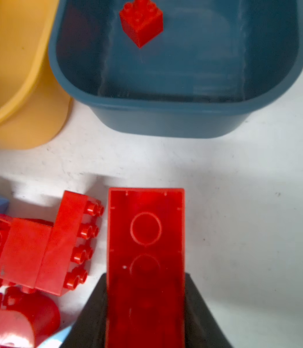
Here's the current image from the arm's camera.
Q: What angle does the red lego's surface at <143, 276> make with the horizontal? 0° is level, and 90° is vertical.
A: 8°
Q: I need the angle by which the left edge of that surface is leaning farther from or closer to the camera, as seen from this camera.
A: farther by 3°
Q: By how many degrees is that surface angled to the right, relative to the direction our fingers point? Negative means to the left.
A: -3
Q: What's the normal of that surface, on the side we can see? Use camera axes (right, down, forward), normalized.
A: [-0.01, -0.11, -0.99]
